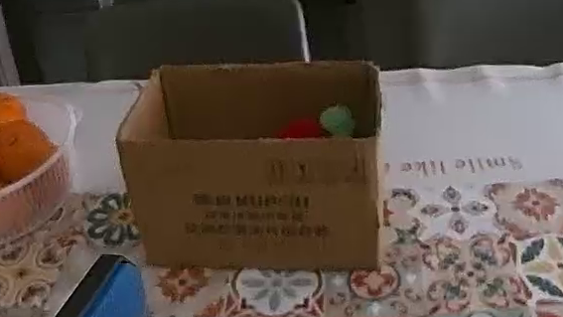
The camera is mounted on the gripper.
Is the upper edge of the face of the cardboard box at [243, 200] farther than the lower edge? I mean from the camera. no
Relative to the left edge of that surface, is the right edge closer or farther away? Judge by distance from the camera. closer
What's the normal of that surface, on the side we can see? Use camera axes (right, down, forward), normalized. x=-0.13, y=0.57, z=-0.81
